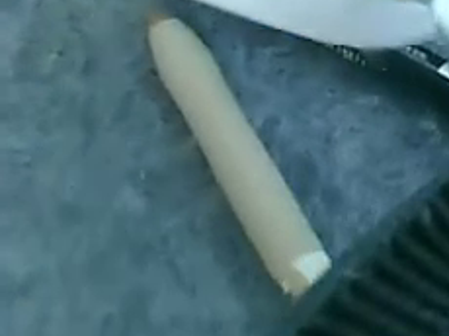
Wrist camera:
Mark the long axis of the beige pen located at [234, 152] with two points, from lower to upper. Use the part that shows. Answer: [310, 288] and [157, 14]
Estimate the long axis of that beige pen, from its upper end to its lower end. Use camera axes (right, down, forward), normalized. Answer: (0.41, 0.77, -0.48)
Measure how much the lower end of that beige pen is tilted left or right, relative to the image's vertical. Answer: right by 29 deg
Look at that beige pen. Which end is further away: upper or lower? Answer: upper
